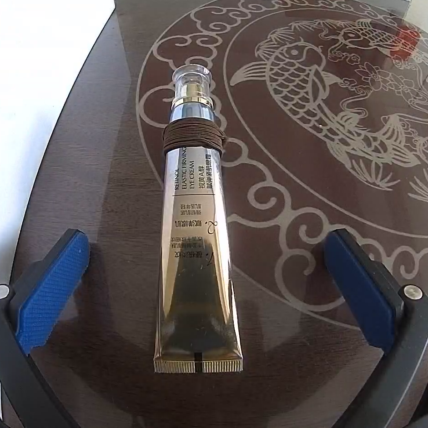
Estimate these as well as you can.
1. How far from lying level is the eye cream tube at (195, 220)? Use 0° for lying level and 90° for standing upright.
1°.
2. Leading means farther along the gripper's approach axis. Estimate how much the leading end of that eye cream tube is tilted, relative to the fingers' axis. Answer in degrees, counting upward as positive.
39
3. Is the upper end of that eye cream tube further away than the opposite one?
Yes.
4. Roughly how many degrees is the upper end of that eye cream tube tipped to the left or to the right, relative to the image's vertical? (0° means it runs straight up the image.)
2° left.
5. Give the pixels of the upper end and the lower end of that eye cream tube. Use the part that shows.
(190, 63) and (202, 374)
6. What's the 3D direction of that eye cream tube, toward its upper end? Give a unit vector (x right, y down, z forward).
(-0.07, -0.92, 0.38)
